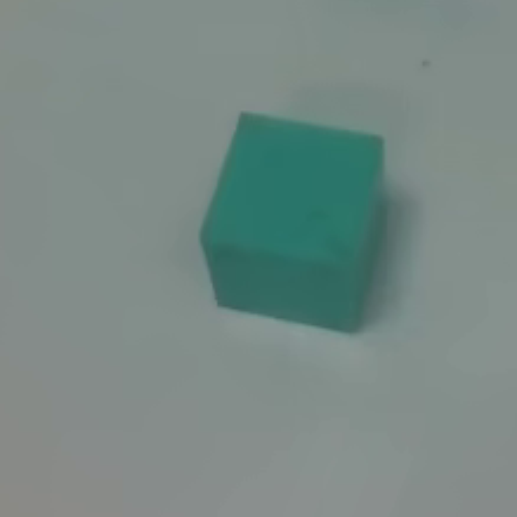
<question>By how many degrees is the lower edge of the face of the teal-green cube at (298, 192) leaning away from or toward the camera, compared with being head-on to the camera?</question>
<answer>29 degrees toward the camera</answer>
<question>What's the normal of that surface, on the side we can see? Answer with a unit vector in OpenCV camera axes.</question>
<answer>[-0.08, -0.44, -0.89]</answer>
